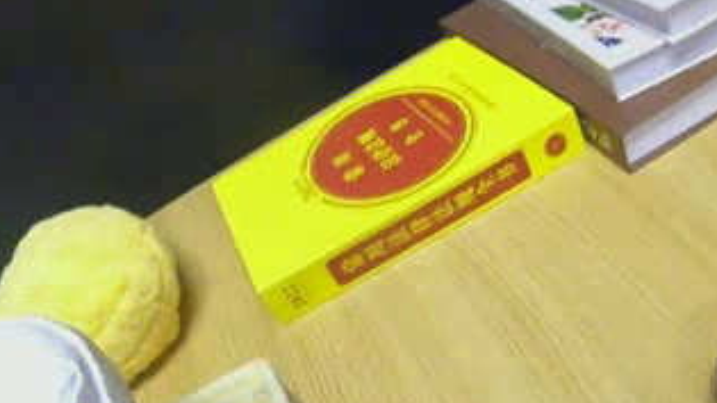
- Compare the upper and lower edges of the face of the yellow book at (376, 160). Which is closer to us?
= Lower.
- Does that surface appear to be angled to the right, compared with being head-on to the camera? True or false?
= False.
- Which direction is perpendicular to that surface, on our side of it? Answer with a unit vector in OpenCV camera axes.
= x=-0.42, y=-0.70, z=-0.57
